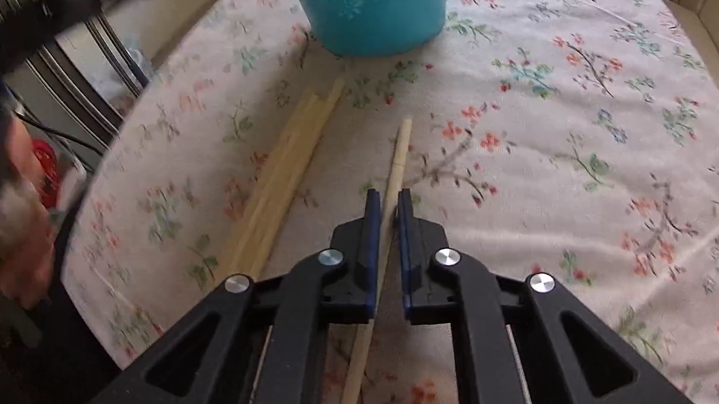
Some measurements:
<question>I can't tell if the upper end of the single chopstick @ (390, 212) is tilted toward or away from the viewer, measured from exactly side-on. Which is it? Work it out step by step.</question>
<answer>Ends: upper (405, 116); lower (374, 306)
Axis, lower to upper (right, down, forward): x=0.20, y=-0.91, z=0.35
Result: away from the viewer</answer>
